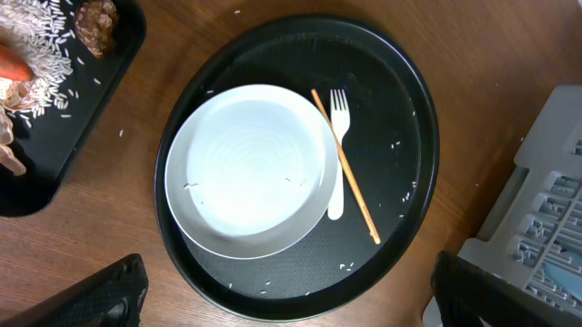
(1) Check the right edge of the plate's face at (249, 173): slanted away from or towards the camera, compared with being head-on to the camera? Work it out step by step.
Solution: Normal (right, down, forward): [0.39, 0.23, -0.89]
Result: Away
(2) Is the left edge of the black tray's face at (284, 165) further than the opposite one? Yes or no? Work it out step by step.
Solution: Normal (right, down, forward): [0.40, 0.23, -0.89]
Result: No
